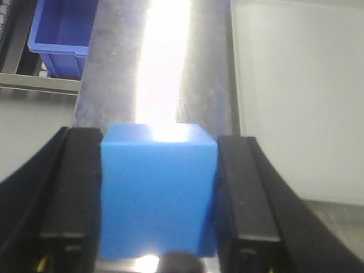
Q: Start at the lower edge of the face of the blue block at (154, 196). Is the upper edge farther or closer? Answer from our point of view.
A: Closer.
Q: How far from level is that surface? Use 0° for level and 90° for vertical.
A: 46 degrees.
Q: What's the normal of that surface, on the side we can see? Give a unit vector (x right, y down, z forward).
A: (0.14, 0.34, -0.93)
